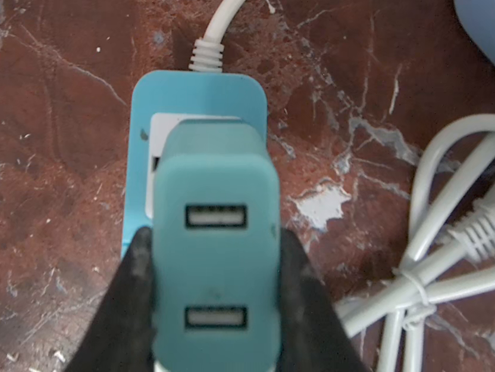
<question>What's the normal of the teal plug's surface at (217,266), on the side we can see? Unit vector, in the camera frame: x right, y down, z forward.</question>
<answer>(0.10, 0.27, -0.96)</answer>
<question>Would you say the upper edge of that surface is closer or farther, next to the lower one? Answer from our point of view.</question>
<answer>Closer</answer>
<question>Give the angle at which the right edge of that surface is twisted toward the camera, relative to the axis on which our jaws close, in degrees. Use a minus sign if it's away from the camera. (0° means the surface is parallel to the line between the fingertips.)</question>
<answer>0</answer>
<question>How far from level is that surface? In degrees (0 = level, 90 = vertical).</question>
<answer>4 degrees</answer>
